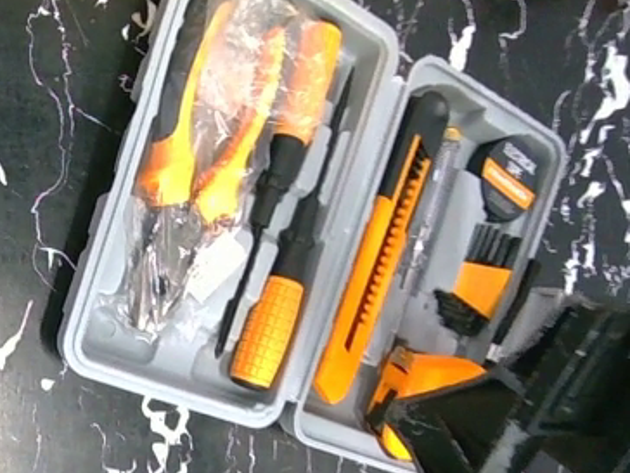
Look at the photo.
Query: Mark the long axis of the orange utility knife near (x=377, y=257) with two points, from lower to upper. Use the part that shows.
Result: (x=326, y=402) and (x=435, y=92)
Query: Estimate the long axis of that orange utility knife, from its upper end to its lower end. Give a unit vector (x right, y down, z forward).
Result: x=-0.28, y=0.93, z=-0.22
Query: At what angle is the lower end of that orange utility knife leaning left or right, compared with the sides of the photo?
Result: left by 19 degrees
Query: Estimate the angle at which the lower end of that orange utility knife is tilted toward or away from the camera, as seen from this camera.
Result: toward by 13 degrees
